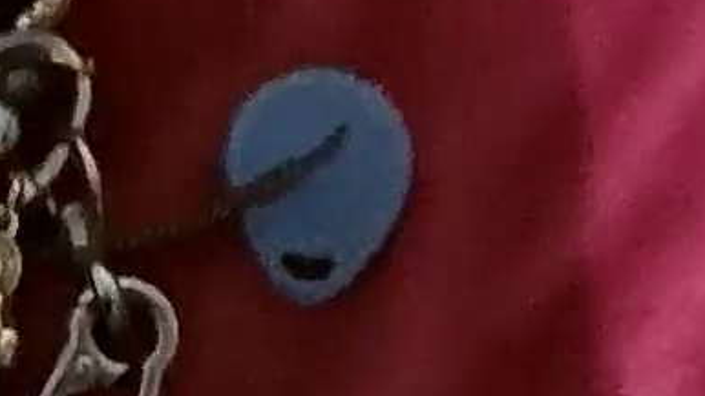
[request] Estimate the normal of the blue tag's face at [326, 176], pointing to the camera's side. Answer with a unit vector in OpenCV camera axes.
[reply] (0.05, -0.16, -0.99)
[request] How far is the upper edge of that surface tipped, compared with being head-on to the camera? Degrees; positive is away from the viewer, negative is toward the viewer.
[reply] 10
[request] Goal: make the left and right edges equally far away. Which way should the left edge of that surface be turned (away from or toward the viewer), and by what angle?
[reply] turn it 1 deg away from the viewer
